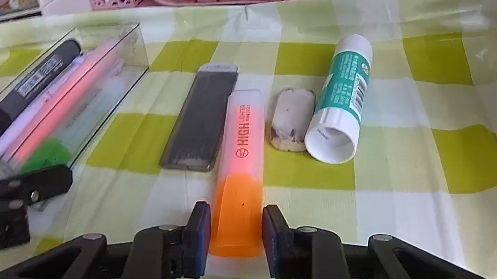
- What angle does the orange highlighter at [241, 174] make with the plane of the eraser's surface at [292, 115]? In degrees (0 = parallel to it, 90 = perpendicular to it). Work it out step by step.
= Ends: upper [248, 89]; lower [234, 258]
Axis, lower to upper (right, down, forward): (0.03, -0.49, 0.87)
Other normal: (-0.07, -0.72, -0.69)
Result: 15°
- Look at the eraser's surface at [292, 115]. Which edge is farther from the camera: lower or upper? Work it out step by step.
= Normal (right, down, forward): (-0.07, -0.72, -0.69)
Result: Upper
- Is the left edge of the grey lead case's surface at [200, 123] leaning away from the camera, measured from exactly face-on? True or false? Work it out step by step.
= Normal (right, down, forward): (-0.09, -0.71, -0.70)
Result: True
